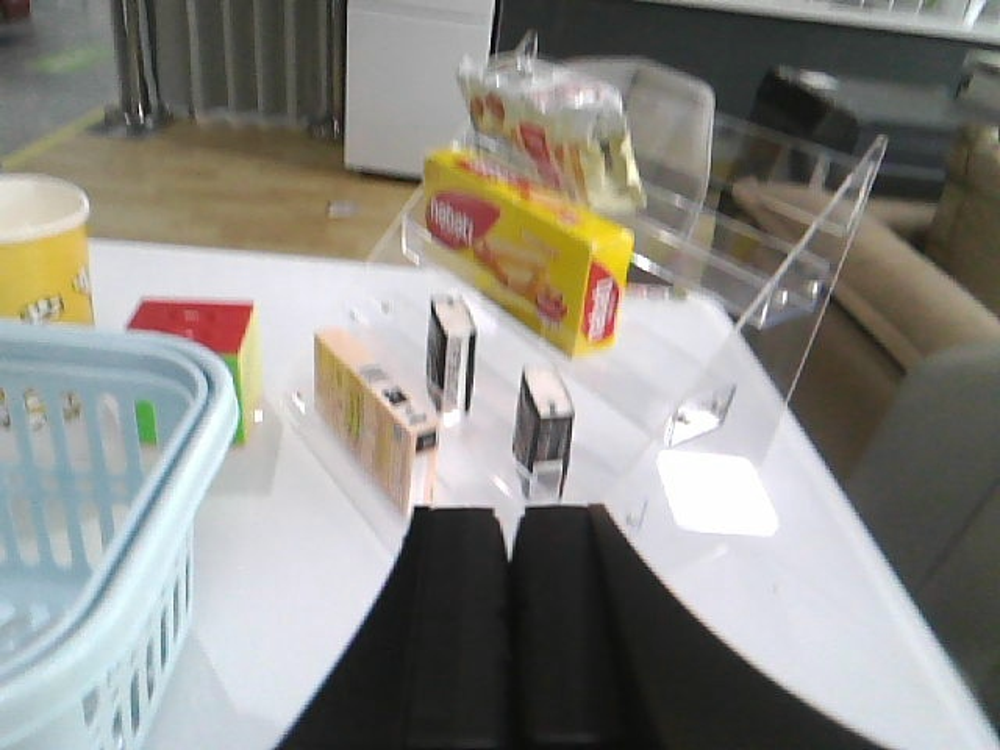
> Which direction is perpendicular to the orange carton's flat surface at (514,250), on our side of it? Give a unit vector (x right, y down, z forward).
[-0.79, 0.28, -0.54]
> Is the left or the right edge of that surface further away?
left
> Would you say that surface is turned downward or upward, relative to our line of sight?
down
